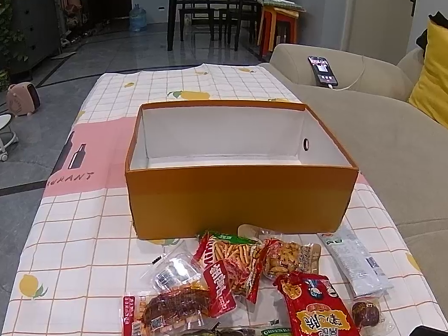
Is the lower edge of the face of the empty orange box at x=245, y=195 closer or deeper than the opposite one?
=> Deeper
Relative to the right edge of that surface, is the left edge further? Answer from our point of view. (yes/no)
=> No
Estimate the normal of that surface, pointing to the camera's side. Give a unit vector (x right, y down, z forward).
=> x=0.12, y=0.54, z=-0.83
